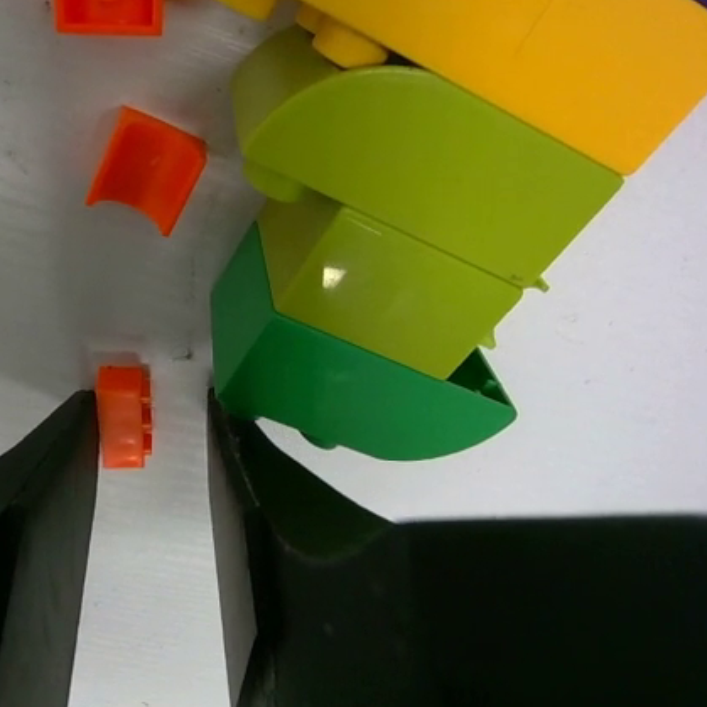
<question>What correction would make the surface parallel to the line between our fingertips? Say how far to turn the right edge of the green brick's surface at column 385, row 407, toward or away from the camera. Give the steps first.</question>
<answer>Normal (right, down, forward): x=0.19, y=0.63, z=-0.76
Line between the fingertips: x=0.97, y=-0.02, z=0.25
Result: Turn it 1° away from the camera</answer>
